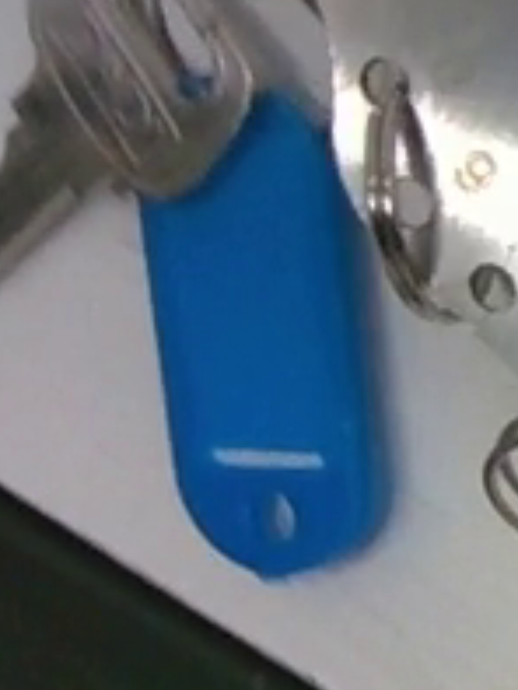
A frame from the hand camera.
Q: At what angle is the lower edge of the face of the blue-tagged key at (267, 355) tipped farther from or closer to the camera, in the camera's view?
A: Farther from the camera by 2 degrees
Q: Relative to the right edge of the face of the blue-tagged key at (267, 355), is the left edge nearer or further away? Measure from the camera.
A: Further away
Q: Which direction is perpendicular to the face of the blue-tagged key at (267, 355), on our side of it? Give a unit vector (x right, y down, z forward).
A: (-0.65, 0.02, -0.76)
